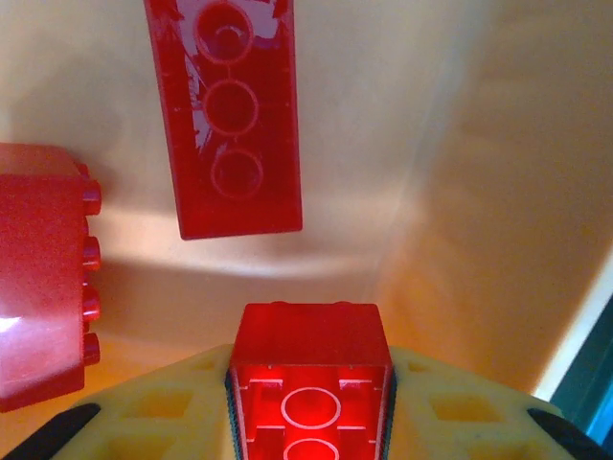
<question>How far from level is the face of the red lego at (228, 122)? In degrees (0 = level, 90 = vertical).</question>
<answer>2 degrees</answer>
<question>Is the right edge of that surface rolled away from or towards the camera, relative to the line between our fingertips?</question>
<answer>away</answer>
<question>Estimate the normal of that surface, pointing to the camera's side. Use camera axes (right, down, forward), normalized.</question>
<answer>(0.16, 0.35, -0.92)</answer>
